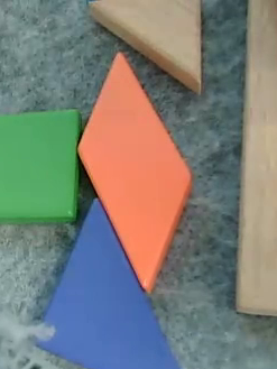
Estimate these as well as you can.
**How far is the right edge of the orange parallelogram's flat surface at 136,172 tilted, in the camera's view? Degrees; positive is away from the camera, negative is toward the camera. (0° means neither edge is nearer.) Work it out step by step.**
Normal (right, down, forward): (-0.12, -0.37, -0.92)
Result: -8

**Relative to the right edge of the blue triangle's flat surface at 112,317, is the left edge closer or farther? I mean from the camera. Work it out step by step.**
Normal (right, down, forward): (-0.12, -0.35, -0.93)
Result: Farther.

